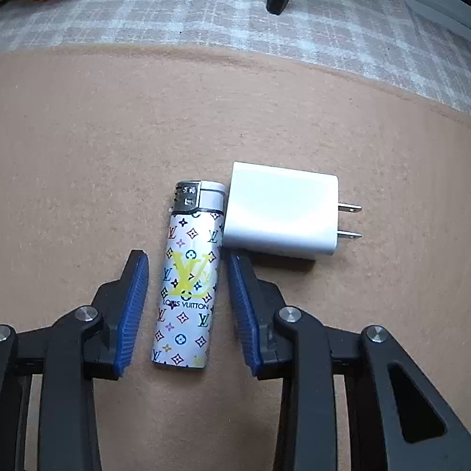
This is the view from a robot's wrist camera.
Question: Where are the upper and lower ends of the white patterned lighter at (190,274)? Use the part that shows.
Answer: (203,180) and (176,368)

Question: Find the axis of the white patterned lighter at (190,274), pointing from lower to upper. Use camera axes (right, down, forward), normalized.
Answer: [0.09, -0.97, 0.24]

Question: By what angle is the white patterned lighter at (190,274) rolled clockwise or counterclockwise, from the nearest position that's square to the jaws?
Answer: CW by 10 degrees

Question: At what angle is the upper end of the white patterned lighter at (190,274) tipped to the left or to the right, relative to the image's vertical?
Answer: right by 8 degrees

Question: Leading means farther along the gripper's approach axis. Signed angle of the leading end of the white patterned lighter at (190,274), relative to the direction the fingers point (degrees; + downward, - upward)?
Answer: -52

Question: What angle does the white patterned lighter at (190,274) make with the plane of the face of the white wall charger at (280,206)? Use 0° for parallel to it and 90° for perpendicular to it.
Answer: 1 degree

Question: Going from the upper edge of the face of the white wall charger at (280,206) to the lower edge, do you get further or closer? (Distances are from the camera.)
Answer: closer

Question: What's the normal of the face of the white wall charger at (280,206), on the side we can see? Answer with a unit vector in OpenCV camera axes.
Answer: [0.06, -0.22, -0.97]

